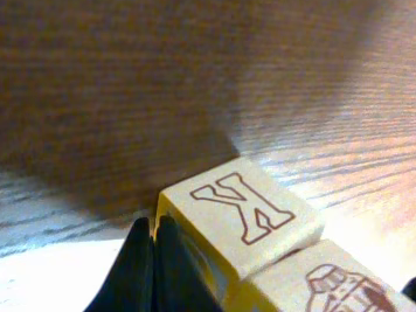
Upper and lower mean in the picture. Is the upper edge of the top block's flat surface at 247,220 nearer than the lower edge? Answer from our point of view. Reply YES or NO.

NO

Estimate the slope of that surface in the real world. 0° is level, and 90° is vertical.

85 degrees

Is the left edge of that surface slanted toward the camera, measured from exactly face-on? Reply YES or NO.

YES

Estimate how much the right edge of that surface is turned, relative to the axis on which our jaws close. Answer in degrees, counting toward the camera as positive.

-5

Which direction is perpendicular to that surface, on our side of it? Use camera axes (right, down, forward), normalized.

x=0.17, y=-0.74, z=-0.64

